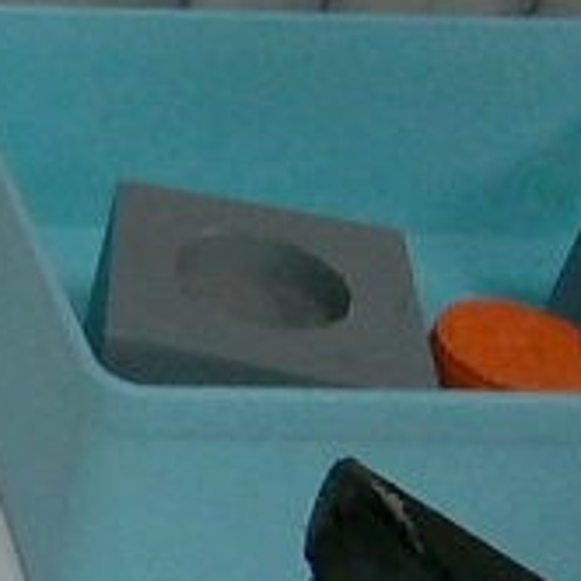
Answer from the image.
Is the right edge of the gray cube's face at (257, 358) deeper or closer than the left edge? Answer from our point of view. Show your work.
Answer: Normal (right, down, forward): [0.28, -0.79, -0.54]
Result: deeper
